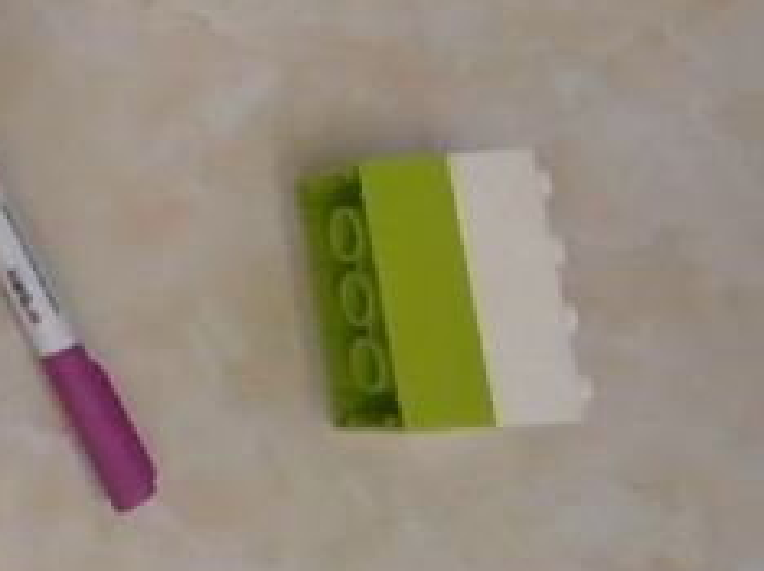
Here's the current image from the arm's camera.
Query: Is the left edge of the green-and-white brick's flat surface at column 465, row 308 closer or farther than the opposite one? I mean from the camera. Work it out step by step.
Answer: Normal (right, down, forward): [0.46, -0.10, -0.88]
Result: closer
